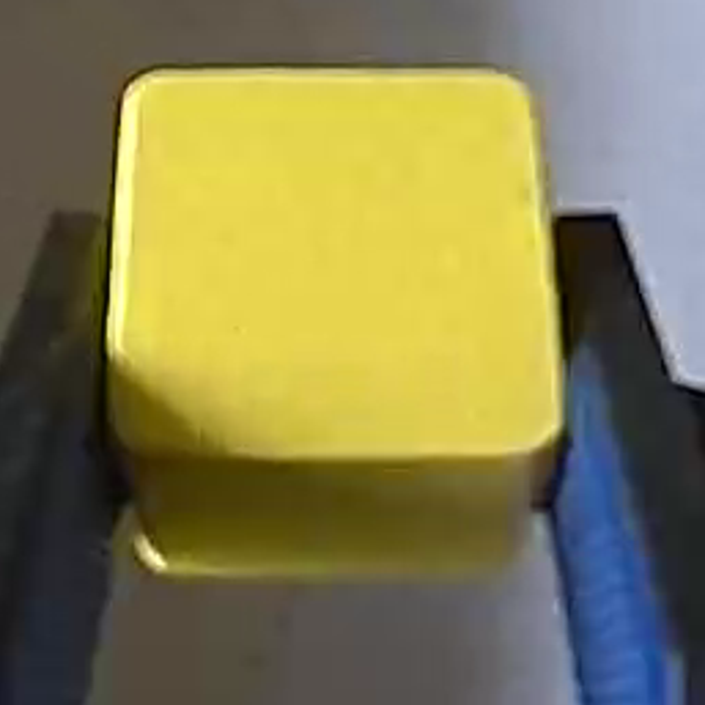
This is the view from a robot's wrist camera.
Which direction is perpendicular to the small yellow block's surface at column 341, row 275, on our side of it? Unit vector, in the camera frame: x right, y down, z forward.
(-0.02, -0.38, -0.92)
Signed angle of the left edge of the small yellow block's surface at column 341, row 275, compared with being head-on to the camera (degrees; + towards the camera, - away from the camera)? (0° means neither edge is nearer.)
-1
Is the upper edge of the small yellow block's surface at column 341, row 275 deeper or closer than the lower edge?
deeper
